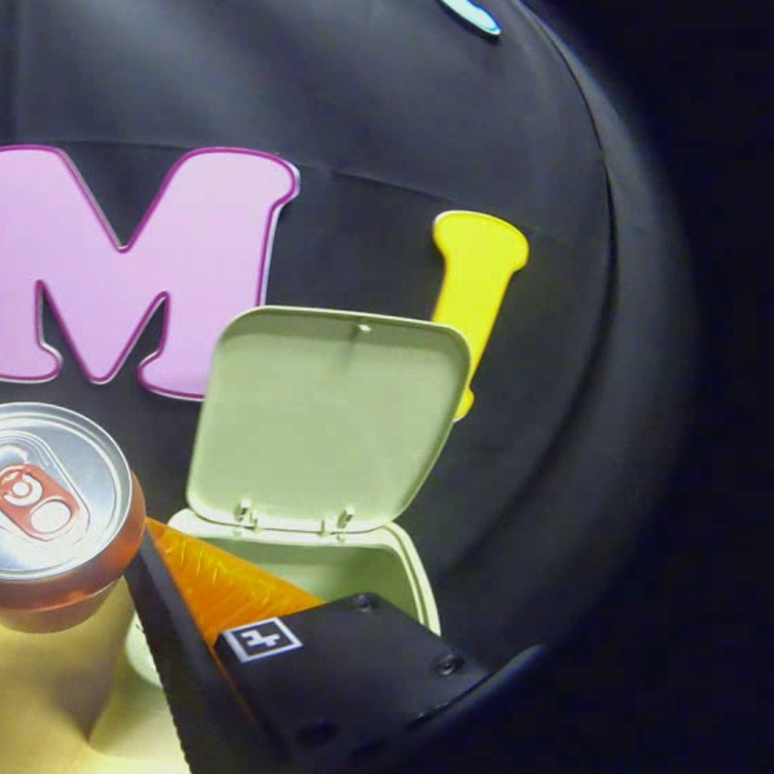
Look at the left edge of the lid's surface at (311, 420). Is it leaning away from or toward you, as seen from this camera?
Toward

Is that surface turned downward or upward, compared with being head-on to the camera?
Down

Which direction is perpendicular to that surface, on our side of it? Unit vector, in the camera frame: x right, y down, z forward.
[0.36, 0.30, -0.88]

